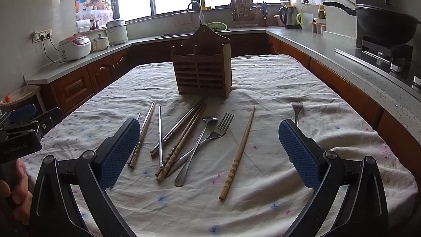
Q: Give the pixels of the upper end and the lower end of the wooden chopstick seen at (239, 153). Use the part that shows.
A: (254, 105) and (220, 199)
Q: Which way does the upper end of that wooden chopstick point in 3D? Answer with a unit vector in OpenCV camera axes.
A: (0.37, -0.54, 0.76)
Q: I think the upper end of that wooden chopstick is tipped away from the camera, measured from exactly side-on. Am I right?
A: Yes.
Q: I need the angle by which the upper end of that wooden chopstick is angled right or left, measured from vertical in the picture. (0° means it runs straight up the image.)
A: 20° right.
